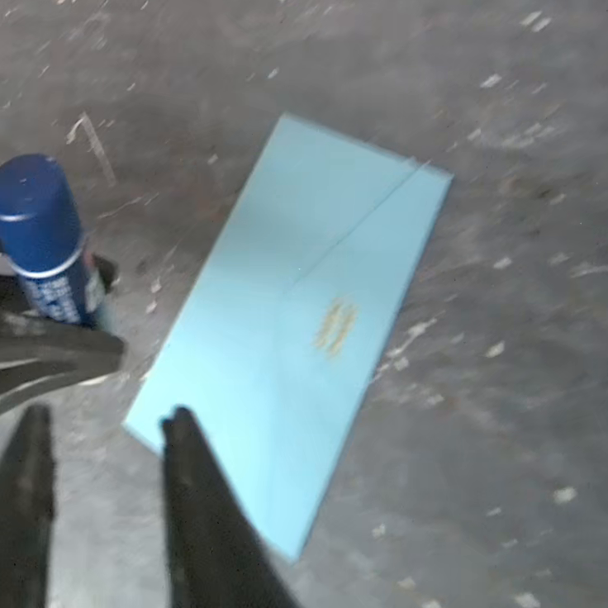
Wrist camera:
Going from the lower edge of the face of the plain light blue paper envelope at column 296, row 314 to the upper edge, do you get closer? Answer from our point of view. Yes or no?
no

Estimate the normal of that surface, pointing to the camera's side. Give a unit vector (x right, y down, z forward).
[-0.03, -0.22, -0.98]

